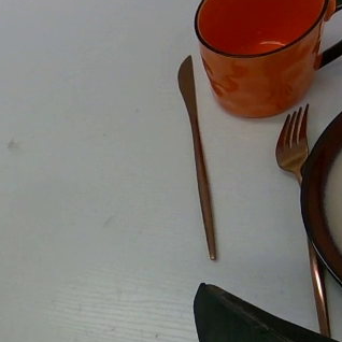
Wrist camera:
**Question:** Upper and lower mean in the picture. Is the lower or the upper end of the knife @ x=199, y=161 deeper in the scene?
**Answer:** Upper

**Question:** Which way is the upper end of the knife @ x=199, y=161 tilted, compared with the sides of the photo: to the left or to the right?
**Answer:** Left

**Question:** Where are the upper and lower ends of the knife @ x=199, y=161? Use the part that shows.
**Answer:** x=183, y=57 and x=214, y=259

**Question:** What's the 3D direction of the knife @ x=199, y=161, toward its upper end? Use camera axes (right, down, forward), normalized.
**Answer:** x=-0.11, y=-0.86, z=0.50

